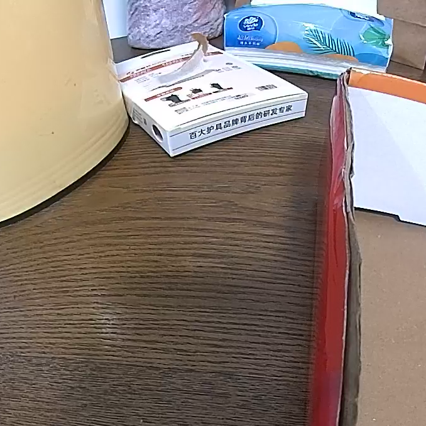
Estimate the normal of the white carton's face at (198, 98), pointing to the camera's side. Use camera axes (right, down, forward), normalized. x=-0.08, y=-0.71, z=-0.70
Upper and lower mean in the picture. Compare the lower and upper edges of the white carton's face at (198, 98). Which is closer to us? the lower edge
